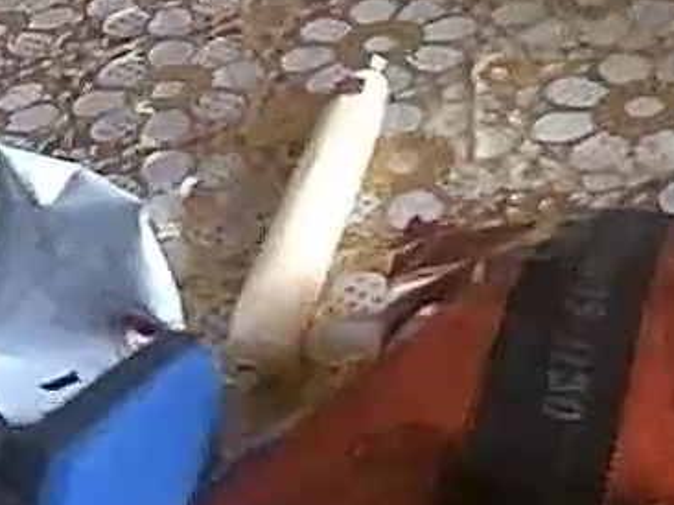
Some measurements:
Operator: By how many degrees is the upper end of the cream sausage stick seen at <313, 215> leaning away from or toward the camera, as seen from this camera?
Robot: 43° away from the camera
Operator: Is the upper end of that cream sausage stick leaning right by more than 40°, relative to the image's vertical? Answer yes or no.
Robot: no
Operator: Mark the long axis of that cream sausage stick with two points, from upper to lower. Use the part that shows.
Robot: <378, 59> and <250, 373>
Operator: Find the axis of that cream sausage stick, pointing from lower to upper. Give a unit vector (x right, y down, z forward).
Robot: x=0.27, y=-0.71, z=0.65
